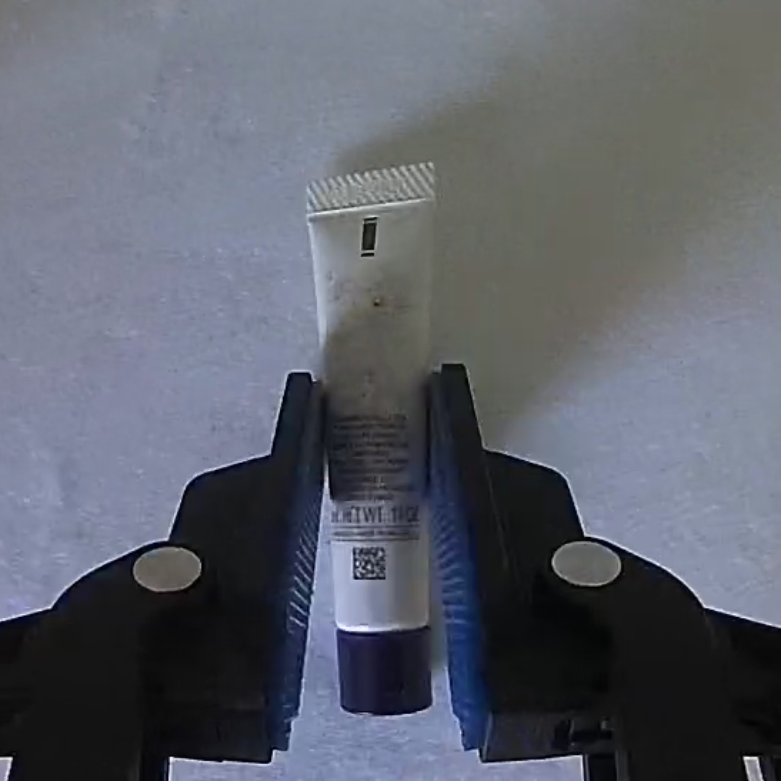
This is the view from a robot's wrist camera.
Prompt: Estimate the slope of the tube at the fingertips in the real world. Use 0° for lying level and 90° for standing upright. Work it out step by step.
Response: Ends: upper (365, 166); lower (387, 714)
Axis, lower to upper (right, down, forward): (-0.04, -1.00, 0.05)
Up: (0.01, -0.12, -0.99)
Result: 4 degrees

